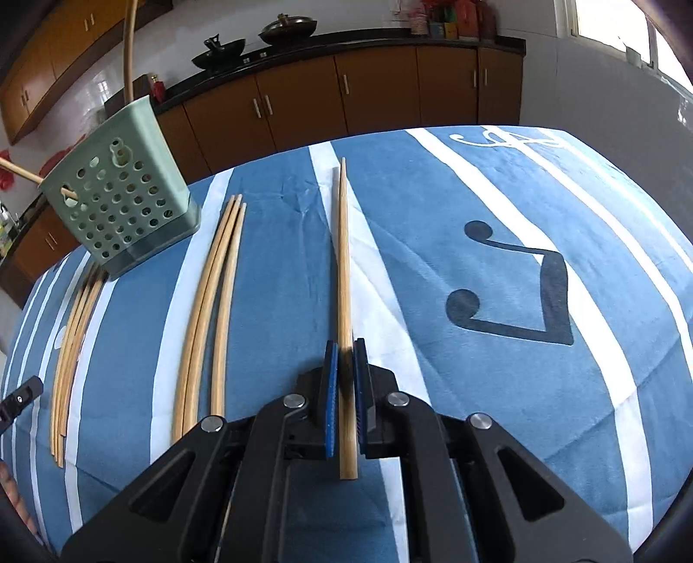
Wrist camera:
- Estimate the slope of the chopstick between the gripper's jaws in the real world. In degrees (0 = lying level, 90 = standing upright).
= 1°
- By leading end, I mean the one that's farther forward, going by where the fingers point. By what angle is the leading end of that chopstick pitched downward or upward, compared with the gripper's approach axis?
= 35° up
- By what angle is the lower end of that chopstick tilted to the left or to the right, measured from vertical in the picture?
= 1° right
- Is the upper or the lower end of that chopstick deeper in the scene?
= upper
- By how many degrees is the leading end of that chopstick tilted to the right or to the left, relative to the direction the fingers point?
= 1° left
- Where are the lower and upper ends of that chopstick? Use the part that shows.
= (348, 479) and (342, 158)
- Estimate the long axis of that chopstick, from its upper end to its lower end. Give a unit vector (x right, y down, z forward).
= [0.02, 0.76, -0.65]
